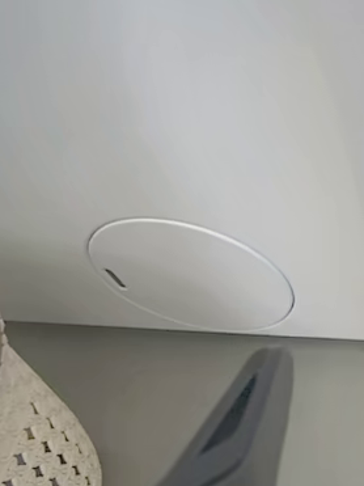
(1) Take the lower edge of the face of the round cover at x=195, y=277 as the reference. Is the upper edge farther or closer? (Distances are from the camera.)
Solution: closer
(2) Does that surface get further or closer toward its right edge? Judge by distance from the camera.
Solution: closer
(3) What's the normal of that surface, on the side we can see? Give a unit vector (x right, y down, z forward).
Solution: x=-0.31, y=0.81, z=-0.50
